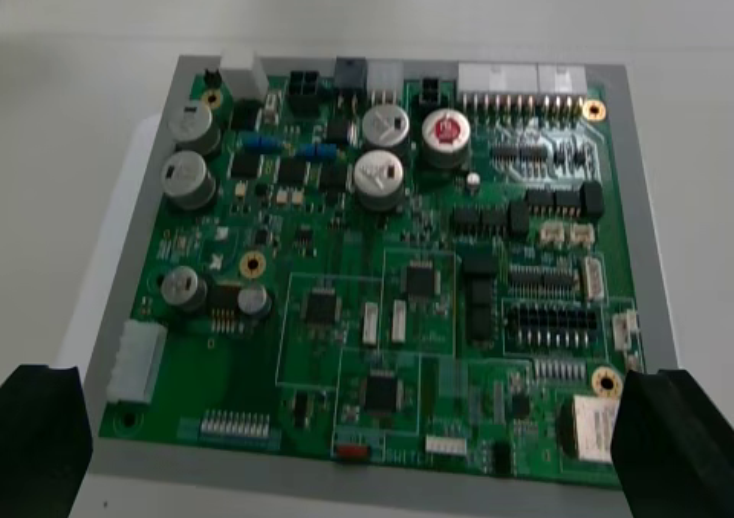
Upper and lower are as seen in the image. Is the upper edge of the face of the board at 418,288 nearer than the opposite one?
no
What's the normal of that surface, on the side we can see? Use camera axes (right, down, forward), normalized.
x=-0.09, y=-0.28, z=-0.95
